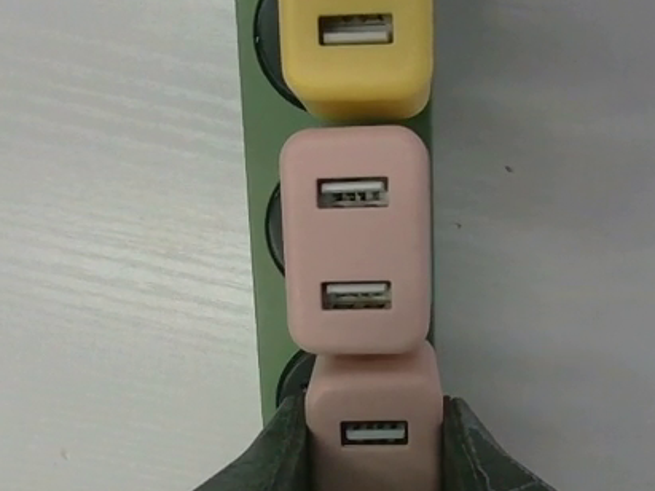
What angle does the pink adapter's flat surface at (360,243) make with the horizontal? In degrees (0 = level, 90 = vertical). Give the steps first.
Normal (right, down, forward): [-0.08, 0.08, -0.99]
Up: [-0.14, 0.10, -0.98]
Result: 4°
